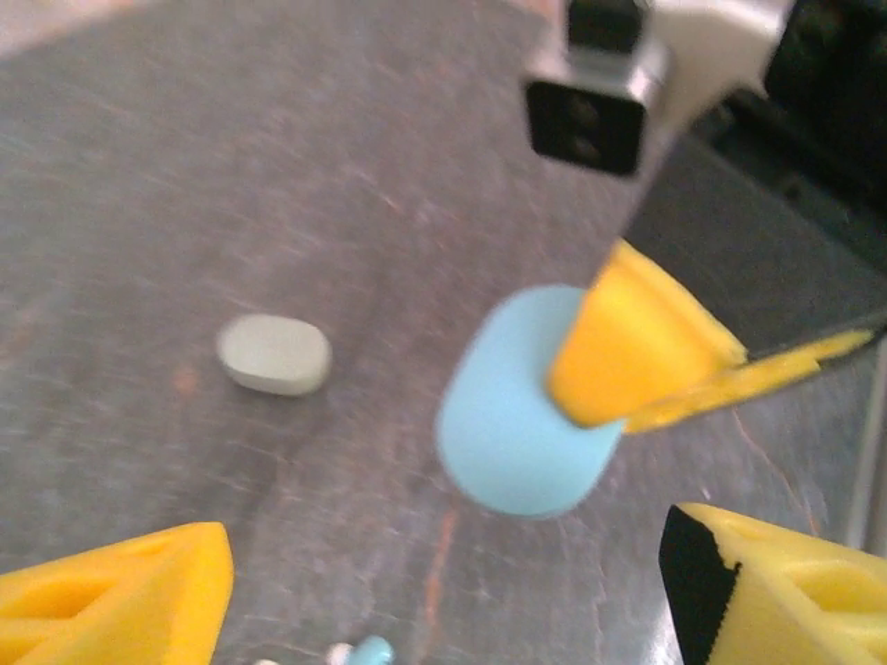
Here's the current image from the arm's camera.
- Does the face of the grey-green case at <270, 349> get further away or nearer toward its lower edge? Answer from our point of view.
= Nearer
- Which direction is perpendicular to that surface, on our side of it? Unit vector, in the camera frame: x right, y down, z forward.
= x=0.15, y=-0.55, z=-0.82
